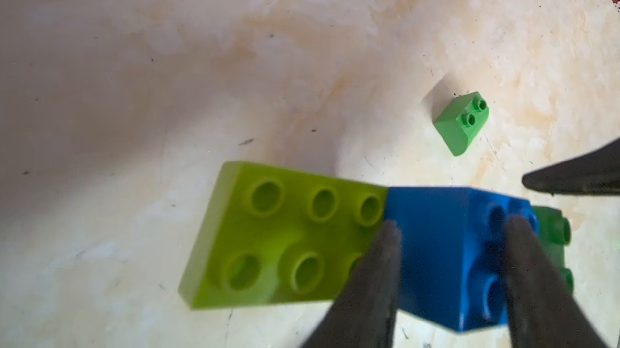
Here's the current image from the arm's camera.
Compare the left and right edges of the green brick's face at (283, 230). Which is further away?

Right.

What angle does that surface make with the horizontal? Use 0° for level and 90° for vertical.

6 degrees.

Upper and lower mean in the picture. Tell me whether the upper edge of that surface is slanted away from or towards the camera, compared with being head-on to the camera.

Towards.

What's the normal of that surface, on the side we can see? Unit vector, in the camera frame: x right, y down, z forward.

(0.35, 0.10, -0.93)

